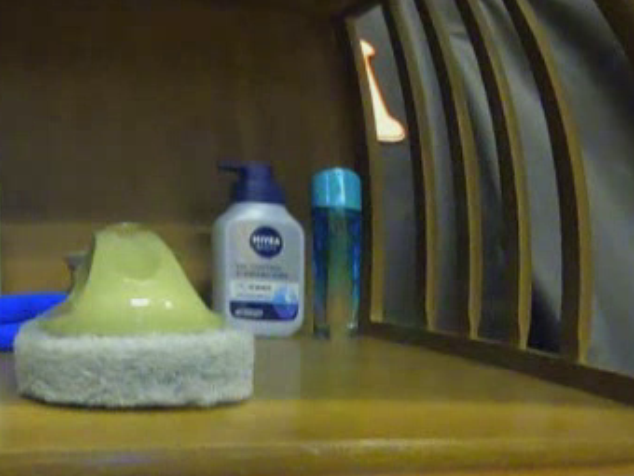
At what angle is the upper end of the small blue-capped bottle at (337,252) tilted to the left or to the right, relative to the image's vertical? 1° to the left.
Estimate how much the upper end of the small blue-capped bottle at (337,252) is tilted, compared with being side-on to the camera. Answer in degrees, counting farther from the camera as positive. 3
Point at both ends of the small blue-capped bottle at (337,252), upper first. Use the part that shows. (333,168) and (336,338)
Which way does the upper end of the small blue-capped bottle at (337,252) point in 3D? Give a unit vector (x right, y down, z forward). [0.02, -1.00, 0.07]
